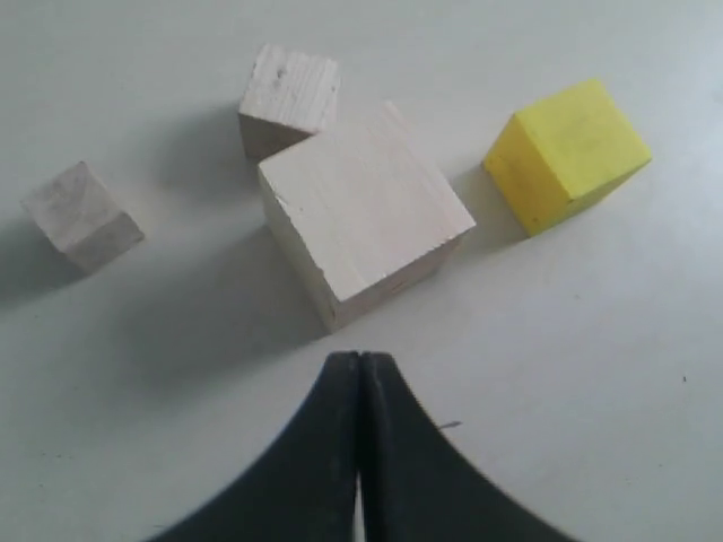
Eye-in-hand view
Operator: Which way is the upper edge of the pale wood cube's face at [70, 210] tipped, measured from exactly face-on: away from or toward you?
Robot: Away
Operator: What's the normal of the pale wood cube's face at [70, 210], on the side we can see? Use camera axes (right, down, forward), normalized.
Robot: [0.11, -0.26, -0.96]
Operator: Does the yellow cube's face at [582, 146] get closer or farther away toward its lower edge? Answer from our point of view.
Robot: Closer
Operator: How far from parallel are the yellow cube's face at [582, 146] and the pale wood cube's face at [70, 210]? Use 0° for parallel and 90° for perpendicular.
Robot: 4 degrees
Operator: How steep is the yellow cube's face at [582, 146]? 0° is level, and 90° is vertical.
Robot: 4 degrees
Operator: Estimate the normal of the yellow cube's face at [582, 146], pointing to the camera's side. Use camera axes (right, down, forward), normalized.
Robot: [0.04, -0.28, -0.96]
